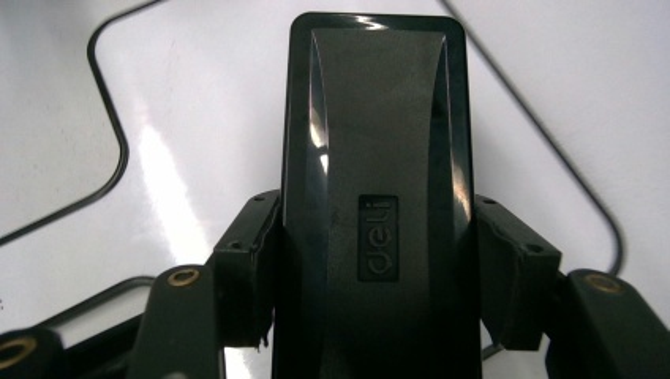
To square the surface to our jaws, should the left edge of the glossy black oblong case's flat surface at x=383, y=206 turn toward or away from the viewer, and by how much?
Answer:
turn it toward the viewer by 2°
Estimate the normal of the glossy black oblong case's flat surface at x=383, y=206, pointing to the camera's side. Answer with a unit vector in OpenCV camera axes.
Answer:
(-0.02, -0.18, -0.98)
